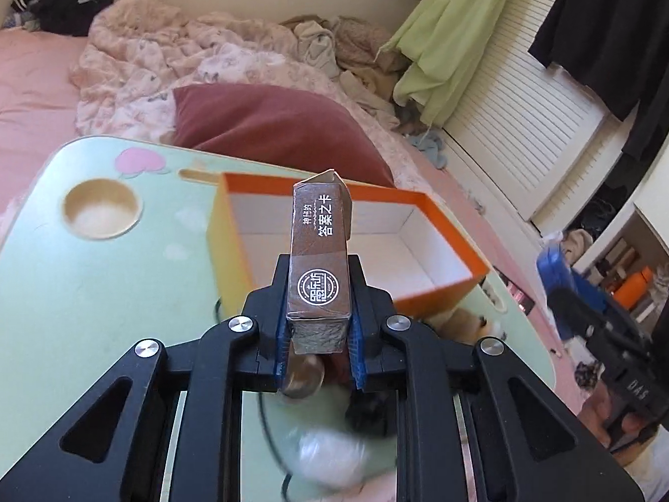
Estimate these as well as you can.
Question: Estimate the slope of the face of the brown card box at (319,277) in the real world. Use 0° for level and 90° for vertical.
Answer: 24 degrees.

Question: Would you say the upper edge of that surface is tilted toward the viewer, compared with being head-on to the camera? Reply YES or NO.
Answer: NO

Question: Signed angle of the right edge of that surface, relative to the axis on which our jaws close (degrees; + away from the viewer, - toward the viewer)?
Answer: -2

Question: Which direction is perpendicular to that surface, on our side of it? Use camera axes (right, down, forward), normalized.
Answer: [0.02, -0.66, -0.75]

